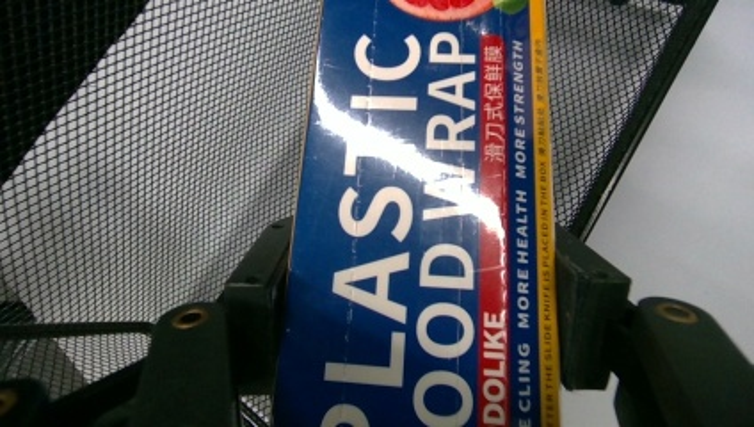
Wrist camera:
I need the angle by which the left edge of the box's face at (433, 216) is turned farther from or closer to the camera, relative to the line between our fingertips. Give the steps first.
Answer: Normal (right, down, forward): [-0.09, -0.19, -0.98]
Line between the fingertips: [1.00, 0.01, 0.01]
Result: farther by 6 degrees
